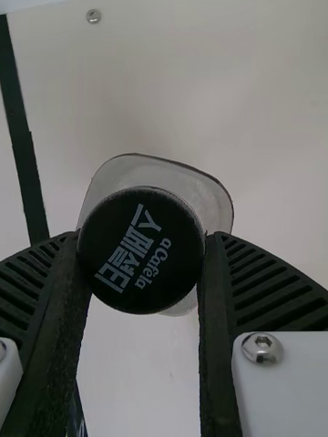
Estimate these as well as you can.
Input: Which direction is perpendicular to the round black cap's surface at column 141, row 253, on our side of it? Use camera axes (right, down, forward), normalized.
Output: (-0.07, 0.15, -0.99)
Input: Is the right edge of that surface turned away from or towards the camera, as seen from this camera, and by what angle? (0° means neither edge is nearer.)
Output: Towards by 8°
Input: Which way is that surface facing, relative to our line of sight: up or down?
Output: Down
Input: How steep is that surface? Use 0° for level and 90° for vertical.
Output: 11°
